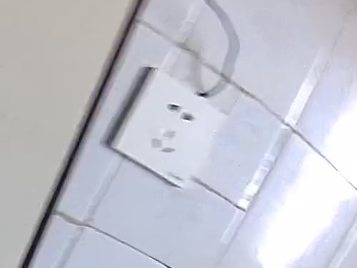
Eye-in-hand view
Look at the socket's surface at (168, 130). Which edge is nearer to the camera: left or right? the left edge
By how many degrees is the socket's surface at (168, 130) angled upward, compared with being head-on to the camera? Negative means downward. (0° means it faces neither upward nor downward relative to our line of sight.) -7
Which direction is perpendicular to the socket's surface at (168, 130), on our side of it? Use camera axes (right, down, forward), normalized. (0.43, 0.12, -0.89)
